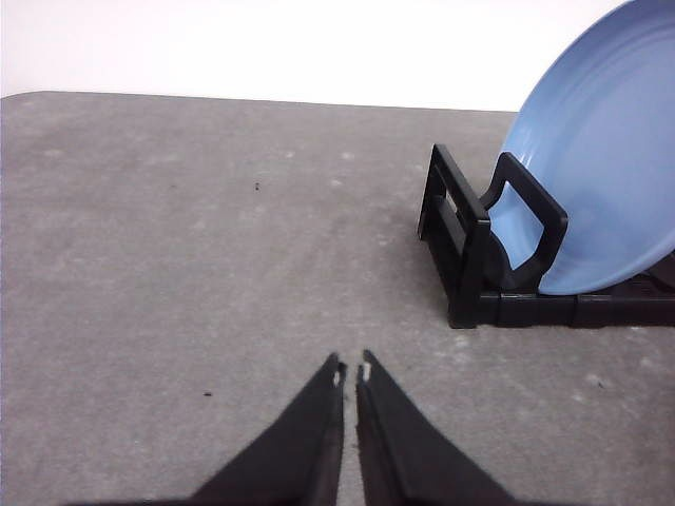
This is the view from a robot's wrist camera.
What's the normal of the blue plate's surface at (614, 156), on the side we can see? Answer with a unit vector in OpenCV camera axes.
[-0.94, -0.24, -0.22]

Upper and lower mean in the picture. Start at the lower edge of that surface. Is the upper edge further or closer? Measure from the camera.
Further.

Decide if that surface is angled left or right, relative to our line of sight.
Left.

